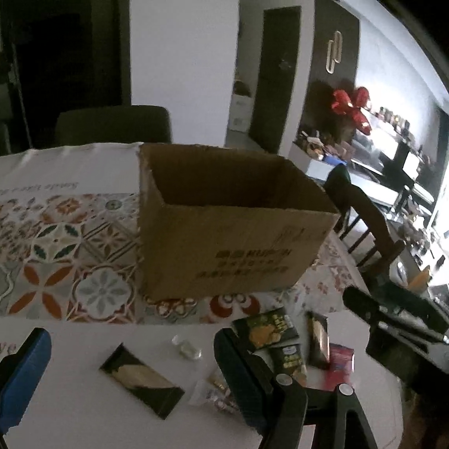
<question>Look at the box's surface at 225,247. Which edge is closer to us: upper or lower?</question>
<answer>upper</answer>
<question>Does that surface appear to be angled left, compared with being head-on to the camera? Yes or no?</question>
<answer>no</answer>
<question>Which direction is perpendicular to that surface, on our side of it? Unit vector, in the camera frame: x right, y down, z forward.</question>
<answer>[0.31, 0.66, -0.68]</answer>
